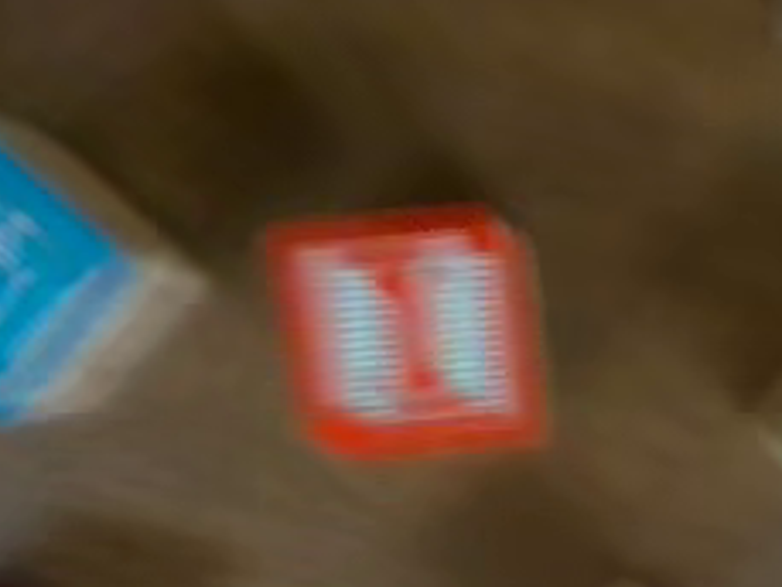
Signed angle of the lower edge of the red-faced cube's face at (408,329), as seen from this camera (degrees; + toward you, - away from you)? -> -5
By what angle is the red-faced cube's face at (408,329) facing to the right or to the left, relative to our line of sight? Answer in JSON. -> {"direction": "left", "degrees": 9}
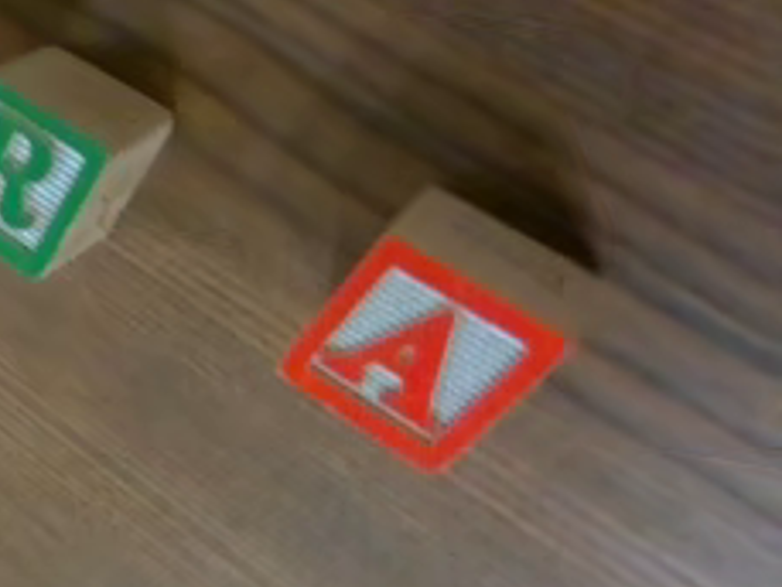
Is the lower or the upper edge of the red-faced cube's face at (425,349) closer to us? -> the upper edge
